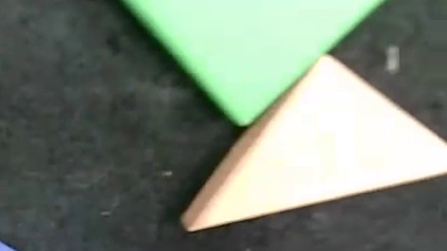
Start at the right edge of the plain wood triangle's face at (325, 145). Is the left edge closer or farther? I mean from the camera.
Closer
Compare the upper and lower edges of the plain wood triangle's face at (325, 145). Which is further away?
The lower edge
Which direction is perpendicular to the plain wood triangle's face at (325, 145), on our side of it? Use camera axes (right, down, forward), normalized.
x=0.27, y=0.23, z=-0.93
